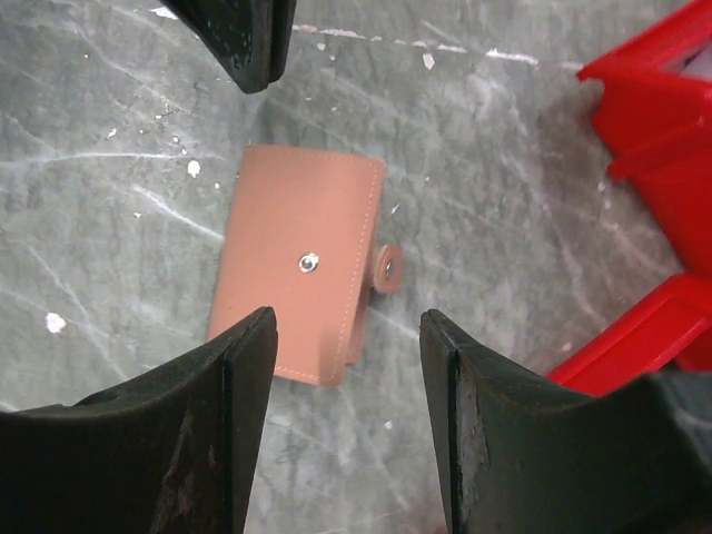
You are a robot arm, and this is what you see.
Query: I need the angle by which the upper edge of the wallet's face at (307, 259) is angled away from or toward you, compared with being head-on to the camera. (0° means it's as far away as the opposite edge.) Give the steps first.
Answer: Normal (right, down, forward): x=-0.29, y=-0.08, z=-0.95
Result: away by 6 degrees
